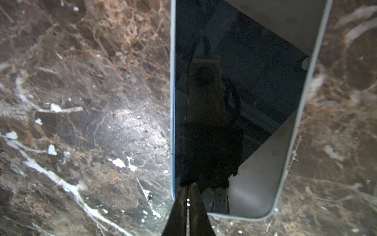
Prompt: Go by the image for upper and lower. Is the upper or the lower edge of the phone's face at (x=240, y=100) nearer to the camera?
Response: upper

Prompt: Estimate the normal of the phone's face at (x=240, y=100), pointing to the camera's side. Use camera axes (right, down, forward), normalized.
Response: x=-0.10, y=0.27, z=-0.96

